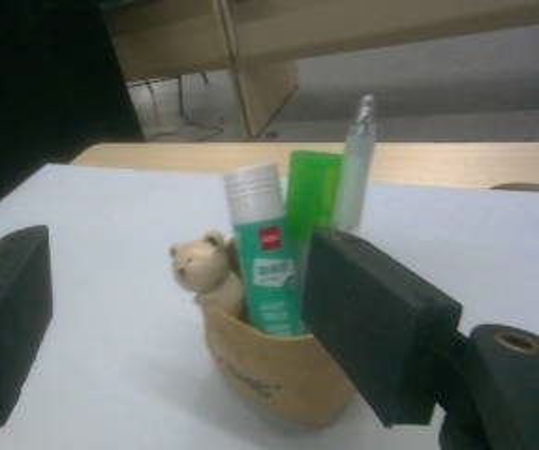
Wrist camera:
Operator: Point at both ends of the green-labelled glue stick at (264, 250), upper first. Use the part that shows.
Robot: (248, 167) and (281, 336)
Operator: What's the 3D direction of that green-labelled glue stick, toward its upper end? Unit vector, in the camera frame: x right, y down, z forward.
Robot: [-0.18, -0.98, -0.09]
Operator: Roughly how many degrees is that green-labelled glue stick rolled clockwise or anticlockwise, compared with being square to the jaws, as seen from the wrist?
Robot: 12° anticlockwise.
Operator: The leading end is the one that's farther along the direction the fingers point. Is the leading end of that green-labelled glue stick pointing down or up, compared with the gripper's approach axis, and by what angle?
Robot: 74° up.
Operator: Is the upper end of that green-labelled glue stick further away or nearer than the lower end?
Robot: Nearer.
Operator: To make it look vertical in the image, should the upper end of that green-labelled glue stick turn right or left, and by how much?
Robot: Turn it 11° right.
